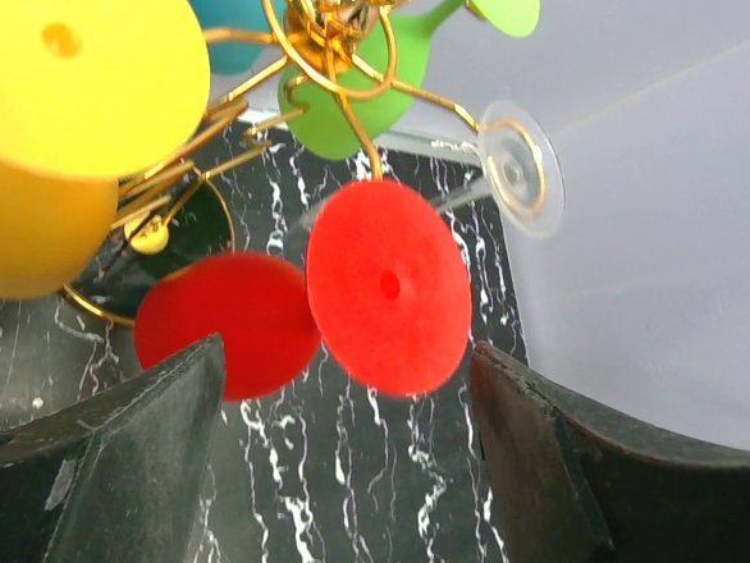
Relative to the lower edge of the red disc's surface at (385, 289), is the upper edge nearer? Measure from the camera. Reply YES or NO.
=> NO
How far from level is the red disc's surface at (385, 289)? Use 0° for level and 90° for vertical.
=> 1 deg
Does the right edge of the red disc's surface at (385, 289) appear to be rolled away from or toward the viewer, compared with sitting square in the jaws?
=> away from the viewer
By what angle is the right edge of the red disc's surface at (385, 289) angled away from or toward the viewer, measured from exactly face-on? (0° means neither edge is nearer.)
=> 42 deg away from the viewer
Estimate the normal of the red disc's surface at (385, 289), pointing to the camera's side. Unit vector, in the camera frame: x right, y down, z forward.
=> [0.63, -0.22, -0.74]
